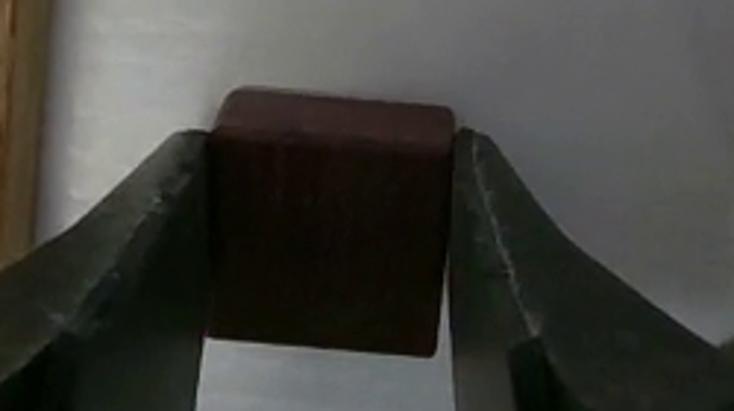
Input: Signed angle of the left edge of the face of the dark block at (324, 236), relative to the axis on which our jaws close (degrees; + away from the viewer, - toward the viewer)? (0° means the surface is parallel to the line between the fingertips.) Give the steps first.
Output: Normal (right, down, forward): [-0.06, 0.47, -0.88]
Line between the fingertips: [1.00, 0.00, -0.01]
Result: 2
